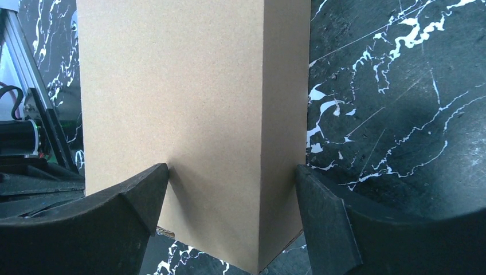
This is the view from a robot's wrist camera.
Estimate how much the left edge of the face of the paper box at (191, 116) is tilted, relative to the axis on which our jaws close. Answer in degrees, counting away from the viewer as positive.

34

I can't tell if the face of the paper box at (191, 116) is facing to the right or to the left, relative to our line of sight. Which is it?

Left.

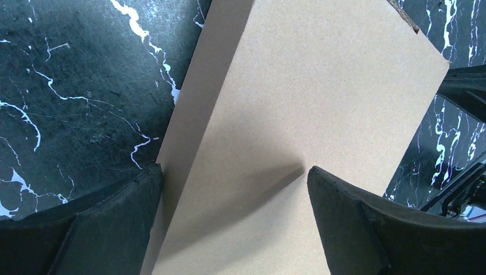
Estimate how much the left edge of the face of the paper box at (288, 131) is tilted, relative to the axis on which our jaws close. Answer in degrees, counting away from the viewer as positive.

-26

